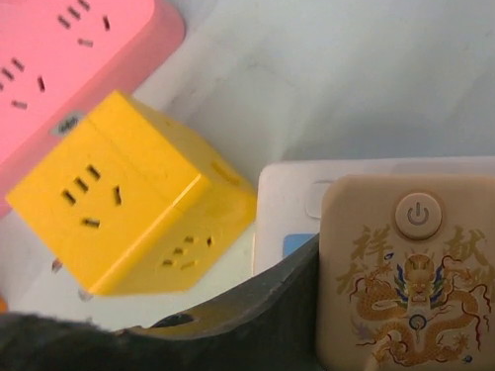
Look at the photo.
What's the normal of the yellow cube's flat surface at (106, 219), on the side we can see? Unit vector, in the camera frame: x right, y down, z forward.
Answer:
[-0.43, -0.20, -0.88]
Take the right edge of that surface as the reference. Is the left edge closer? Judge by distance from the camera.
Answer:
No.
